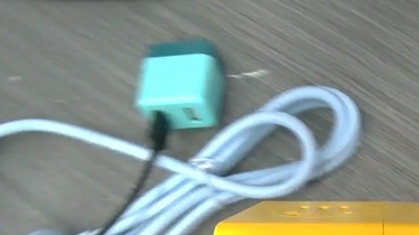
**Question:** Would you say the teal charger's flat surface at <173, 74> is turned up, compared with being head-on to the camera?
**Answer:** yes

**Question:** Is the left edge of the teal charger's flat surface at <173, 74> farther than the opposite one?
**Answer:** yes

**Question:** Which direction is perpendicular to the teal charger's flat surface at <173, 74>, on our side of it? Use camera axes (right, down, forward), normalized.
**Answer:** (-0.34, -0.56, -0.76)

